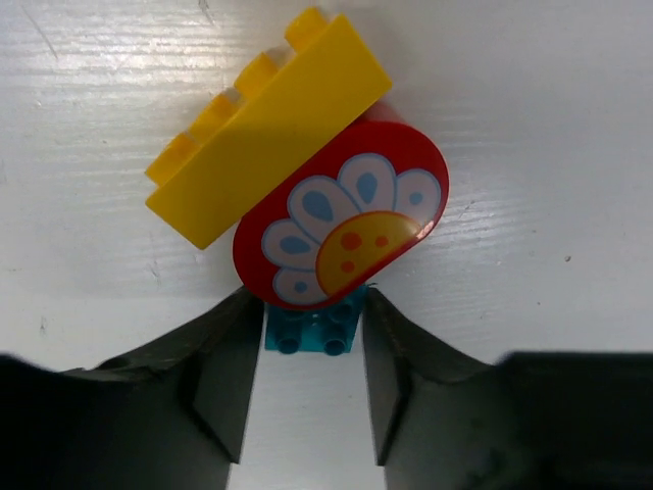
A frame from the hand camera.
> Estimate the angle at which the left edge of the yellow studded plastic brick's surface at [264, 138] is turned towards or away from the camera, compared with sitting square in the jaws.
3° towards
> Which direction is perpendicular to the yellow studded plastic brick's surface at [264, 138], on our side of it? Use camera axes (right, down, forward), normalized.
(0.05, 0.43, -0.90)
